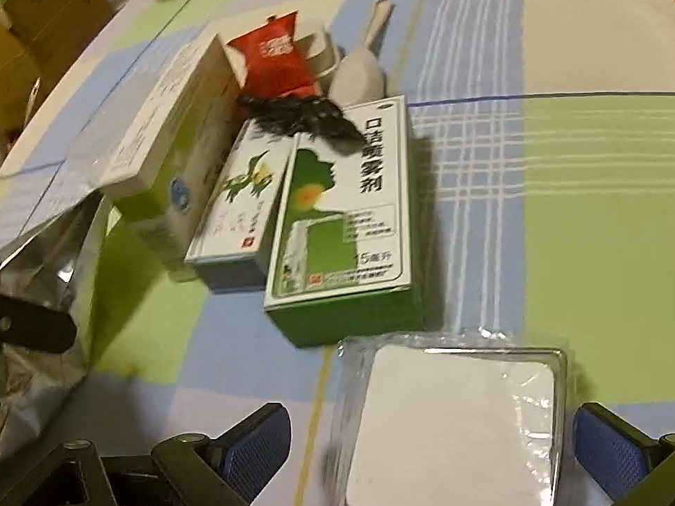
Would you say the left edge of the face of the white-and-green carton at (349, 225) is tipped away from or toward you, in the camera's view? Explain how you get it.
Normal (right, down, forward): x=-0.32, y=-0.61, z=-0.73
Result: away from me
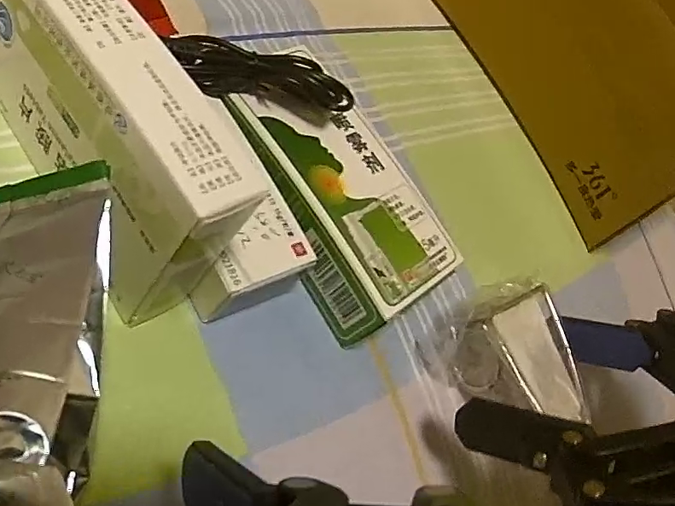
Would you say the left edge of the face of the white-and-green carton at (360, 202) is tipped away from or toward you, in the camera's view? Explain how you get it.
Normal (right, down, forward): x=0.51, y=-0.44, z=-0.74
Result: toward me
